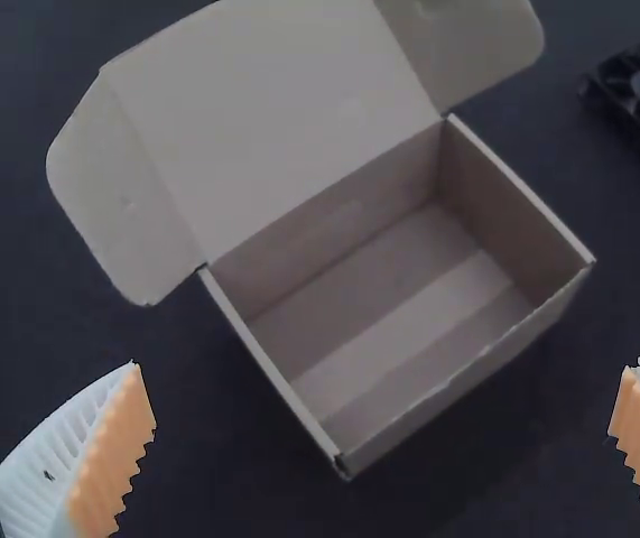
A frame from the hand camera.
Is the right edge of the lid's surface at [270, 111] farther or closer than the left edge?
Farther

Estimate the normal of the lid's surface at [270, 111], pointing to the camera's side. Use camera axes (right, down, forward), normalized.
[0.29, 0.02, -0.96]

